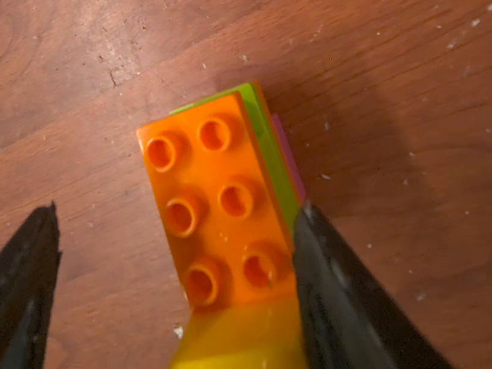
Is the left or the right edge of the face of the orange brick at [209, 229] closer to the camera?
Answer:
Right.
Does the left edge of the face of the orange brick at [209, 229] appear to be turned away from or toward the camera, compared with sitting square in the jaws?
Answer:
Away.
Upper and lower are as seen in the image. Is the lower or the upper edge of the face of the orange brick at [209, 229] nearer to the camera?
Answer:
Upper.
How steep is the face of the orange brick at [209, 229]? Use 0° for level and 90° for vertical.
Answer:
8 degrees.
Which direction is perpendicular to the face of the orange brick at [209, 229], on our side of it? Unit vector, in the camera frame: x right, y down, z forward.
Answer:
x=-0.17, y=0.15, z=-0.97
